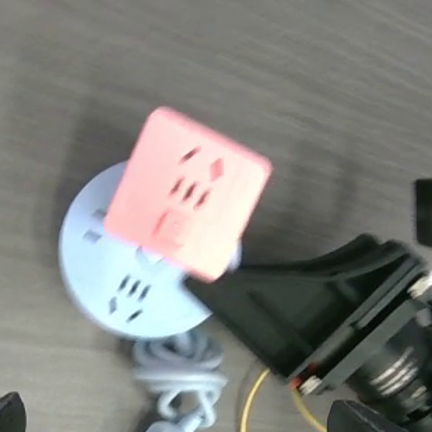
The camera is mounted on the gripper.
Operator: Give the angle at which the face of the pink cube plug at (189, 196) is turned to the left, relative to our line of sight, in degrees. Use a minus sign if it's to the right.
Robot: -8
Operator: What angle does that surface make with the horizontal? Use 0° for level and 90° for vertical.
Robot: 15 degrees.
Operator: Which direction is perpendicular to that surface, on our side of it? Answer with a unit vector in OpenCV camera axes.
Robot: x=0.19, y=-0.04, z=-0.98
